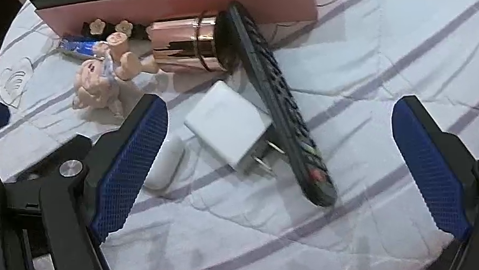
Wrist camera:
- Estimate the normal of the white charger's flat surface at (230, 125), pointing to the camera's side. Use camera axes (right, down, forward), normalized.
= (-0.31, -0.33, -0.89)
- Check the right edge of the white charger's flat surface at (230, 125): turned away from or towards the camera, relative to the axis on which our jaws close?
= Towards.
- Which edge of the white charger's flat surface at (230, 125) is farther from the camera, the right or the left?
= Left.
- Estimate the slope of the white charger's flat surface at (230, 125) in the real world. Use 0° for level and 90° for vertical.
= 1 degree.
